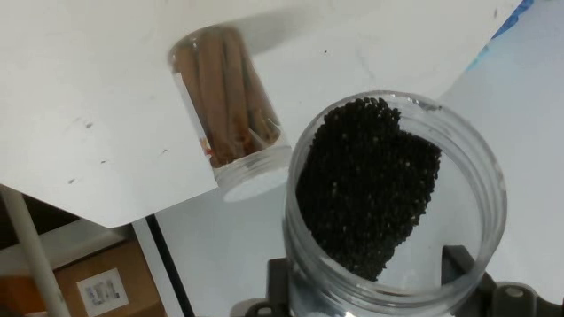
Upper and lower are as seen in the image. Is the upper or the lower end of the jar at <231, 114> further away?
The upper end.
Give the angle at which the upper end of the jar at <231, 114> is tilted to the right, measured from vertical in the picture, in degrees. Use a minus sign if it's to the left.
-21
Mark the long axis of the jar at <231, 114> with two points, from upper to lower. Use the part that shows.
<198, 30> and <262, 192>
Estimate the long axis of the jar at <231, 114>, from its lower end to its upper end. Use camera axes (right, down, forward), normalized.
[-0.36, -0.90, 0.26]
